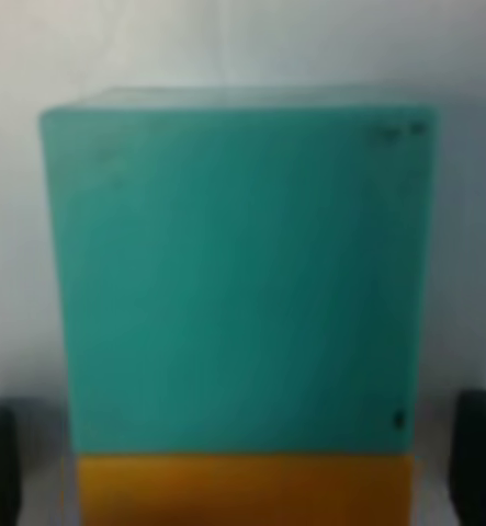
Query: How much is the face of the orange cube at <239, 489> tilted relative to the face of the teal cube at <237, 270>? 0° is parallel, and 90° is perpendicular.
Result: 3 degrees
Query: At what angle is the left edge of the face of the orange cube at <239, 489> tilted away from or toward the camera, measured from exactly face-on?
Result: 3 degrees toward the camera
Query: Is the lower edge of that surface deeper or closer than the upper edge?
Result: deeper
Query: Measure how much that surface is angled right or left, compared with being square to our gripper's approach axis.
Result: 2 degrees left
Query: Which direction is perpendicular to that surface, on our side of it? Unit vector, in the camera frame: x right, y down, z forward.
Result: [0.05, 0.26, -0.96]
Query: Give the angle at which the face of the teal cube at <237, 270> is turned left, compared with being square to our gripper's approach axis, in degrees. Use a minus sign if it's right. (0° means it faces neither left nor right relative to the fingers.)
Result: 2
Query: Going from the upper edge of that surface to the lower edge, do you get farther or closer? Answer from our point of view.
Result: farther
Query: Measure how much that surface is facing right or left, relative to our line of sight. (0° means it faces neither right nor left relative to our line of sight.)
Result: 3 degrees right
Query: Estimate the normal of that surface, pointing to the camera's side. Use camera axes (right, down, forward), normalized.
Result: [0.06, 0.32, -0.95]
